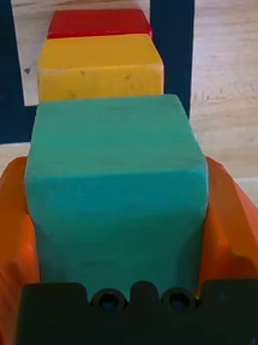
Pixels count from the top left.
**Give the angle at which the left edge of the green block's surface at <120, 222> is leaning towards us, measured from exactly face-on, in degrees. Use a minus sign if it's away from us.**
5

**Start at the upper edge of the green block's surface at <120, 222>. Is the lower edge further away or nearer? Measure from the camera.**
further away

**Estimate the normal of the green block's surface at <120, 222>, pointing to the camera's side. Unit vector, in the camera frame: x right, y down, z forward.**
[0.09, 0.50, -0.86]

